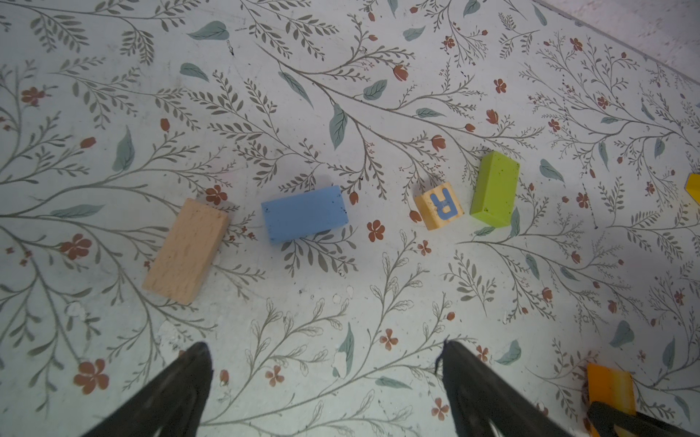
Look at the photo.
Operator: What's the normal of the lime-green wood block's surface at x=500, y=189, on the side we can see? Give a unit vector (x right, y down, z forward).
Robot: (0.25, -0.19, -0.95)
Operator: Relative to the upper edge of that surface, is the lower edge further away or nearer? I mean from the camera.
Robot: Nearer.
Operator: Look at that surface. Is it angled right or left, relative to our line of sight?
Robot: Right.
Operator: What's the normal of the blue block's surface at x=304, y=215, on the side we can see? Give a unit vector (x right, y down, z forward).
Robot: (0.28, -0.17, -0.95)
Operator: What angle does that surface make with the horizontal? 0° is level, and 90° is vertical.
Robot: 1°.
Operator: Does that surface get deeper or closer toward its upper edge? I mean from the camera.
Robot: Deeper.
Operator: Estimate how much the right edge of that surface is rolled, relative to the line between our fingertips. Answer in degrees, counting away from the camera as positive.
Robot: 11
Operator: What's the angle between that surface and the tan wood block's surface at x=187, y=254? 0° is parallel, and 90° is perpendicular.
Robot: 1°.
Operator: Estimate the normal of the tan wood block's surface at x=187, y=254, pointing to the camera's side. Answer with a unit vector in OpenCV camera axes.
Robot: (0.28, -0.19, -0.94)
